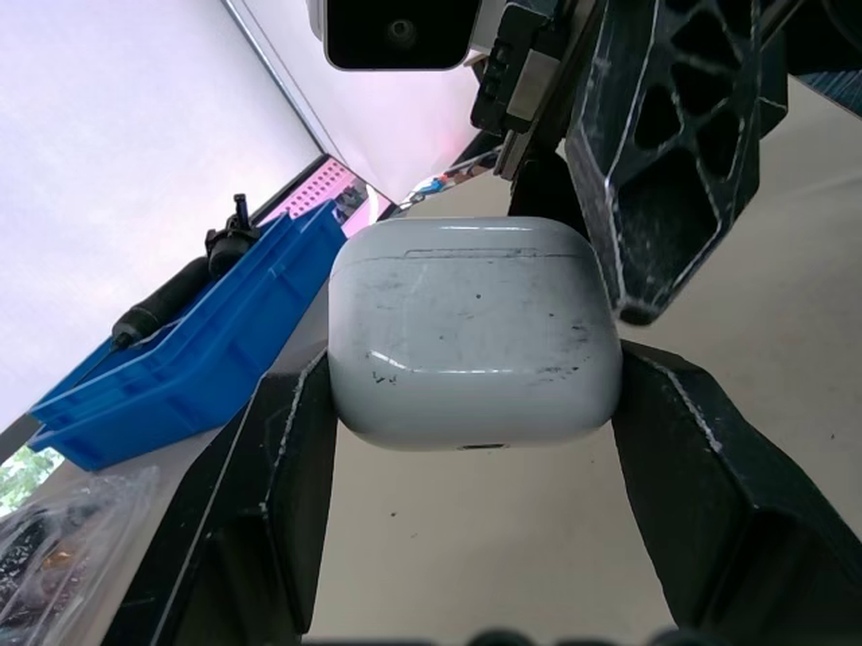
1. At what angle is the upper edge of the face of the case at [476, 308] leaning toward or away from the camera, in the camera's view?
Away by 30 deg
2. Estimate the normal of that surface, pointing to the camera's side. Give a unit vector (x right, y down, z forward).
[0.01, -0.47, -0.88]
